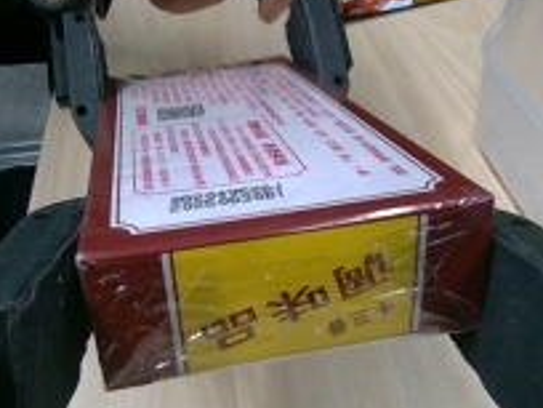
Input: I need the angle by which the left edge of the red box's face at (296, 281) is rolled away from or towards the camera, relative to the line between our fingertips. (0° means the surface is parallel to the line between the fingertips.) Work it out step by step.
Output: Normal (right, down, forward): [0.24, 0.36, -0.90]
Line between the fingertips: [0.99, 0.00, 0.10]
Result: 8° towards.
